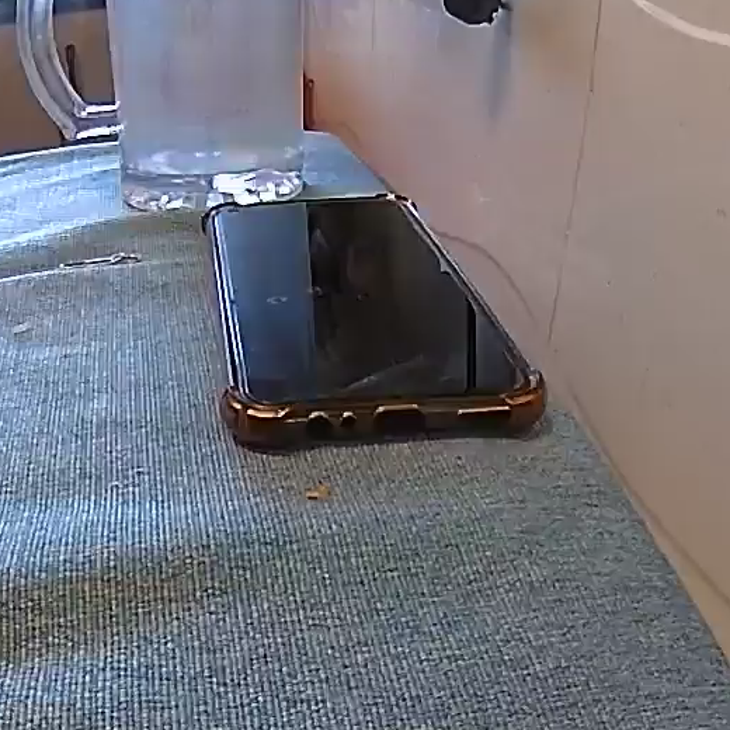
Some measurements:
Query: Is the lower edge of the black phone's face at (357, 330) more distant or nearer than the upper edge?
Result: Nearer.
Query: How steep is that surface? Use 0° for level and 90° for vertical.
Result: 2 degrees.
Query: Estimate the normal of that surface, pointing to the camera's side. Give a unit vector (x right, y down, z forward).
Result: [0.04, -0.87, -0.49]
